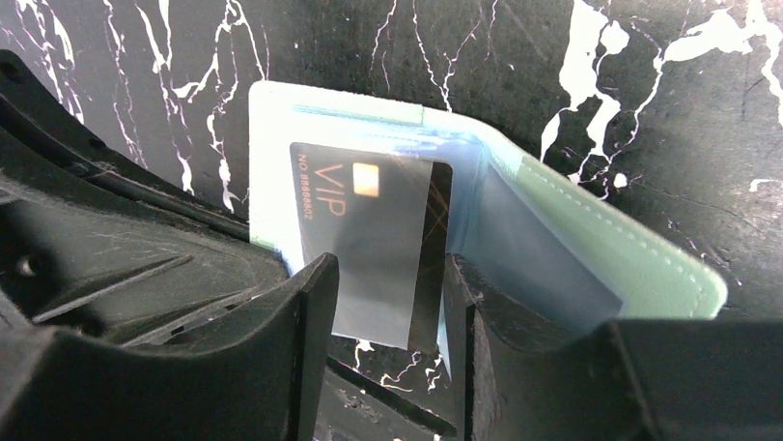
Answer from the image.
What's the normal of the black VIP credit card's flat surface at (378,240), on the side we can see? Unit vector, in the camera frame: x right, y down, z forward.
(-0.33, 0.47, -0.82)
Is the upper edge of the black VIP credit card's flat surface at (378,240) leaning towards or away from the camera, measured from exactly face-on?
towards
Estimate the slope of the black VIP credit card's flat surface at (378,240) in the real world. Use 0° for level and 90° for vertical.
11°
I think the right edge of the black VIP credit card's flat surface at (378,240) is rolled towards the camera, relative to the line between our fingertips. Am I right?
yes
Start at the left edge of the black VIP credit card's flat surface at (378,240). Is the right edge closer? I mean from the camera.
yes
